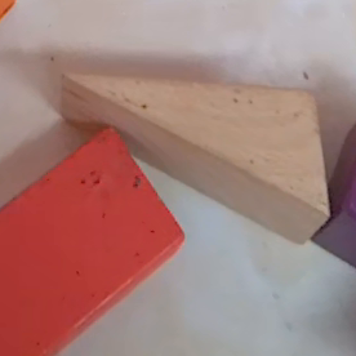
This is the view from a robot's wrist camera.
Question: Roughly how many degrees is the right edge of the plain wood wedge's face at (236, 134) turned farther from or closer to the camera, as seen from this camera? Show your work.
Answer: Normal (right, down, forward): x=0.07, y=-0.19, z=-0.98
Result: Farther by 7 degrees.

